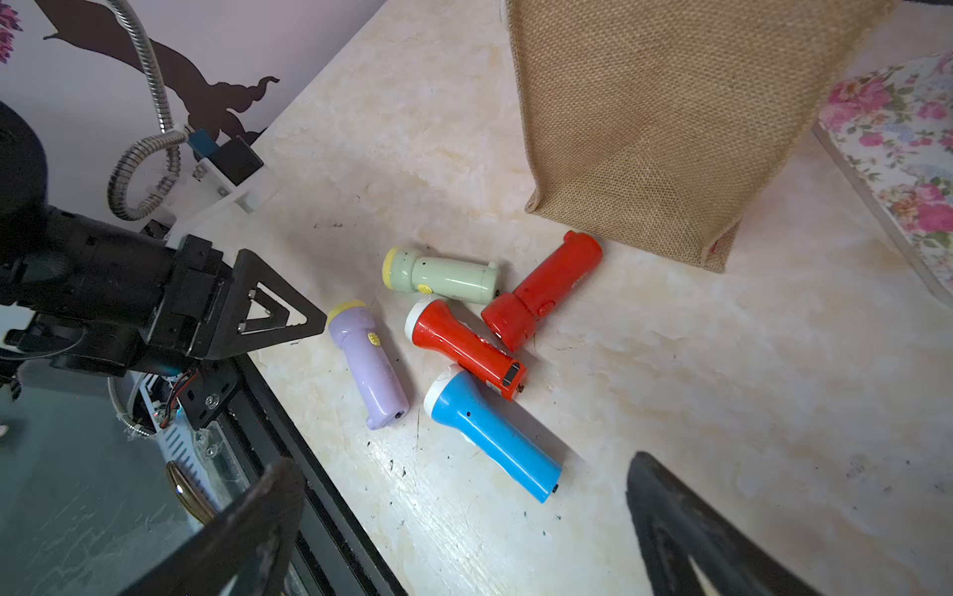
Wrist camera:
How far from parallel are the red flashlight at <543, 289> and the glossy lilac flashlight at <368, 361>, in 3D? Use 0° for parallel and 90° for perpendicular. 81°
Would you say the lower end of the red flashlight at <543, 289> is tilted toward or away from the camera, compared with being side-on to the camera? Toward the camera
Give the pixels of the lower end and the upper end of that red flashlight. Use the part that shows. <496, 336> and <594, 239>
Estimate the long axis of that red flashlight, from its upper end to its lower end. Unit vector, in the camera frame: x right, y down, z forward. [-0.73, 0.66, -0.16]
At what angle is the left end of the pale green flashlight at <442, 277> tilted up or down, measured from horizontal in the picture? 11° up
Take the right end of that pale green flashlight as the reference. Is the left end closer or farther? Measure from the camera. Farther
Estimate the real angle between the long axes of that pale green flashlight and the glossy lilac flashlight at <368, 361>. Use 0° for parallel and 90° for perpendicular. 42°
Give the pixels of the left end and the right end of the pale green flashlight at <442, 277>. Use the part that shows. <383, 266> and <499, 288>
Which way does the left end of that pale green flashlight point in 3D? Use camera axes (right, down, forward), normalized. [-0.96, -0.17, 0.24]
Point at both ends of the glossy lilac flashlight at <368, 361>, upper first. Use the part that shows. <341, 304> and <395, 420>
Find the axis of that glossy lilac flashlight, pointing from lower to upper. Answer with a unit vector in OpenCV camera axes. [-0.54, -0.75, 0.37]
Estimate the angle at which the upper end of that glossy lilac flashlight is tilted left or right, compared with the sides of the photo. 25° left
